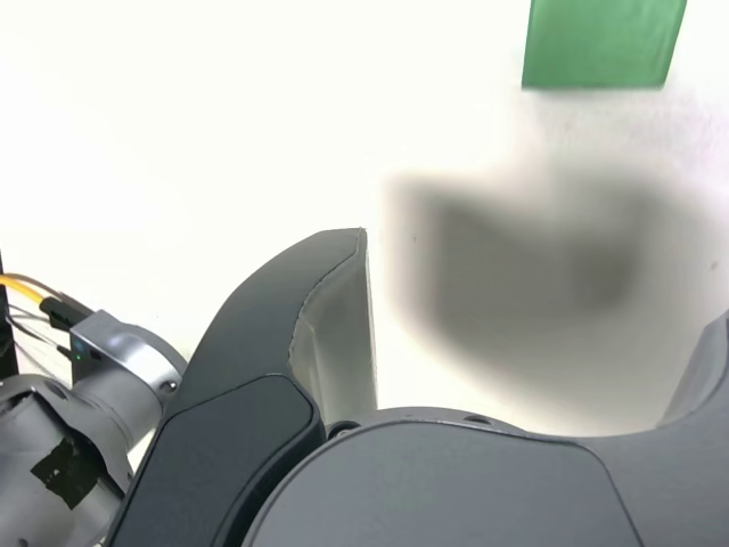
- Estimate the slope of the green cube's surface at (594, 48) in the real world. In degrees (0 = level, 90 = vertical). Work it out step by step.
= Normal (right, down, forward): (-0.38, 0.50, -0.78)
Up: (-0.36, 0.47, -0.81)
Result: 3°
